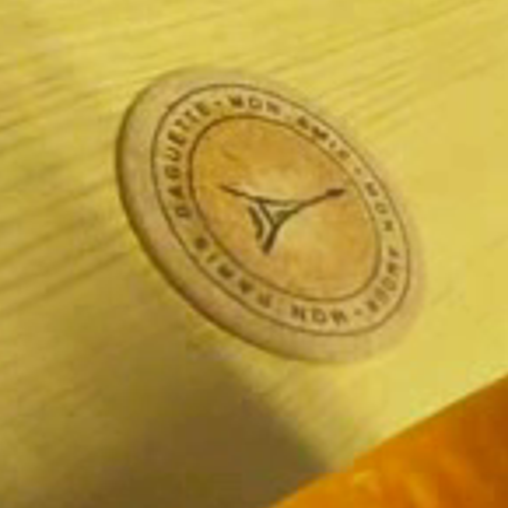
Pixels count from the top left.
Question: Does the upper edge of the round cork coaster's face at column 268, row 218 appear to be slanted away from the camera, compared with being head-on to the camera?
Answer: Yep

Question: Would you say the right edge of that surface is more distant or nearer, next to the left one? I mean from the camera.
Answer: More distant

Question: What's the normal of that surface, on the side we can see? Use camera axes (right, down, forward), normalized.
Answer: x=0.46, y=-0.45, z=-0.77

